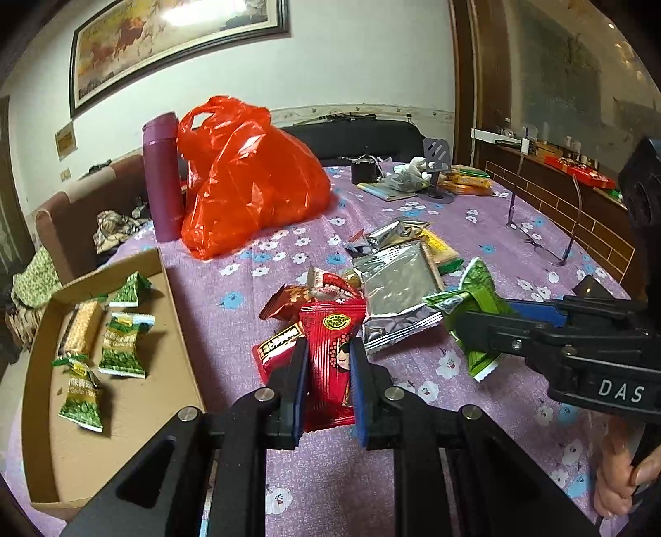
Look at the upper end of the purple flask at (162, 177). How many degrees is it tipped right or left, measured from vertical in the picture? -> 8 deg left
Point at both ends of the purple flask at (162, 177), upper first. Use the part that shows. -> (157, 114) and (174, 240)
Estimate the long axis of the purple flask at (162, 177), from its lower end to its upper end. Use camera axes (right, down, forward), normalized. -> x=-0.03, y=-0.90, z=-0.44
